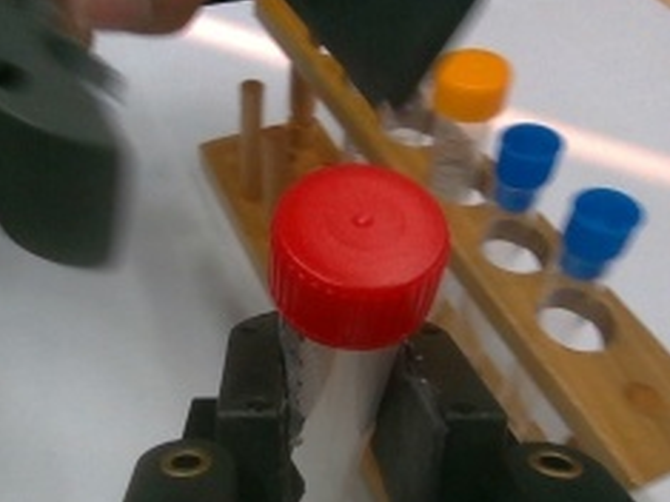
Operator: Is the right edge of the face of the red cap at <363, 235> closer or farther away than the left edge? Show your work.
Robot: Normal (right, down, forward): x=0.10, y=-0.65, z=-0.75
Result: Farther away.
